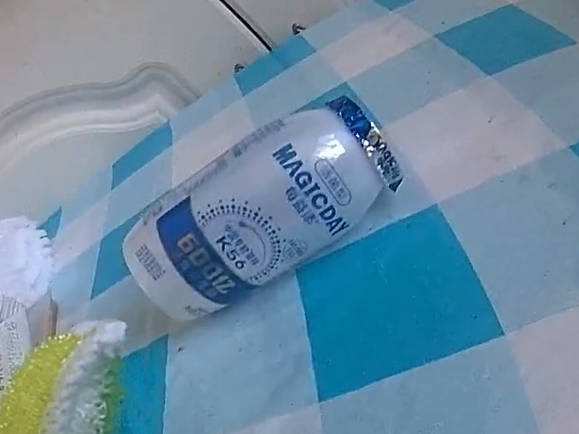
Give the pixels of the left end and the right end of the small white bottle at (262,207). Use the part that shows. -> (145,292) and (378,128)
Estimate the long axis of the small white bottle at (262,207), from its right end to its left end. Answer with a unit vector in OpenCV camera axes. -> [-0.81, 0.58, 0.04]
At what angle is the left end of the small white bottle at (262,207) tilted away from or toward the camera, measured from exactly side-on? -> 4° away.
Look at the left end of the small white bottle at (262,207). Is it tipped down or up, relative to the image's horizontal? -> Down.
